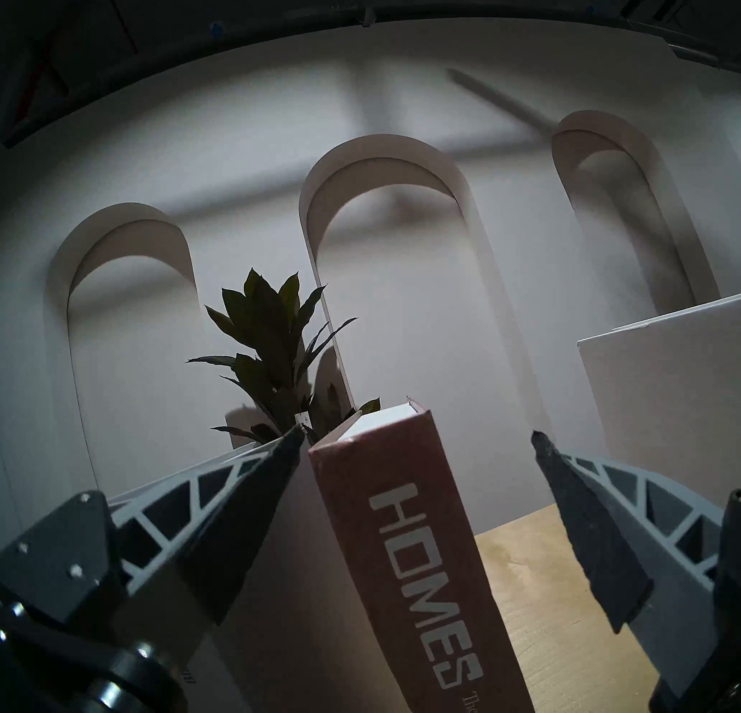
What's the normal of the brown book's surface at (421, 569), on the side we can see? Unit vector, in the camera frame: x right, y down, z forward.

x=-0.08, y=-0.07, z=-0.99

